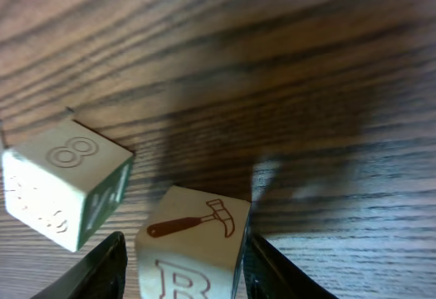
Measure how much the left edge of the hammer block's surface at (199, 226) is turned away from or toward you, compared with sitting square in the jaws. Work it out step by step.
Normal (right, down, forward): [0.09, -0.88, -0.47]
Line between the fingertips: [0.99, 0.01, 0.12]
Result: toward by 2°
